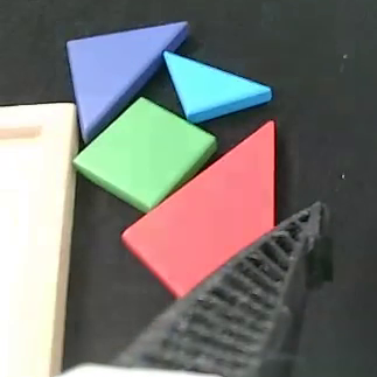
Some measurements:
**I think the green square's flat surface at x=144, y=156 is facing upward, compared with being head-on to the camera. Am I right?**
yes

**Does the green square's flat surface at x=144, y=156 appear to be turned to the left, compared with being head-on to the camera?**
yes

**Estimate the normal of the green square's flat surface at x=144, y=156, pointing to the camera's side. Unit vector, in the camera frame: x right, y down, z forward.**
x=-0.16, y=-0.38, z=-0.91

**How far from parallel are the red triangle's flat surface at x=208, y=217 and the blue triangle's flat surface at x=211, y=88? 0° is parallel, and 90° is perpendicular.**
1 degree

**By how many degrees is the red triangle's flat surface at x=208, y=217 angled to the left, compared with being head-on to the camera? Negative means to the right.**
8

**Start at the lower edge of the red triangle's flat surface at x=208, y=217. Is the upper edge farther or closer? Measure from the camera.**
farther

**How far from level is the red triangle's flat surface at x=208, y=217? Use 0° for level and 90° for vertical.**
0 degrees

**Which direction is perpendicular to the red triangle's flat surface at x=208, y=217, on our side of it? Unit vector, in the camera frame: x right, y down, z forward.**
x=-0.16, y=-0.40, z=-0.90

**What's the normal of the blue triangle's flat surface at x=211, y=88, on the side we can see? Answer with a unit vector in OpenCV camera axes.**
x=-0.16, y=-0.42, z=-0.89

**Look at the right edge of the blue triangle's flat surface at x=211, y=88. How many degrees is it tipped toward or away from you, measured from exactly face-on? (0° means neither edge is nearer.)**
toward me by 8 degrees

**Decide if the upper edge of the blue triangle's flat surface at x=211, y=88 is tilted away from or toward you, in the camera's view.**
away from me

